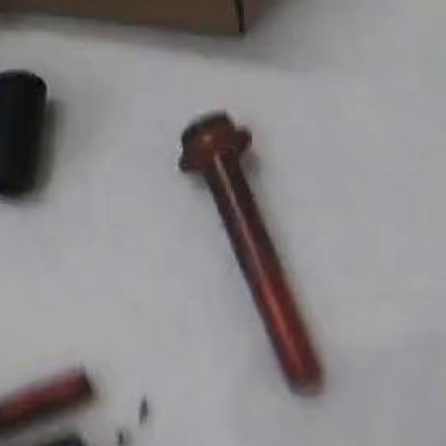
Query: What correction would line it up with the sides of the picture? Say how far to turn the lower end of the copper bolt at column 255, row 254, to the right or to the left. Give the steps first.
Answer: Ends: lower column 311, row 392; upper column 201, row 118
Result: turn it 22 degrees to the left
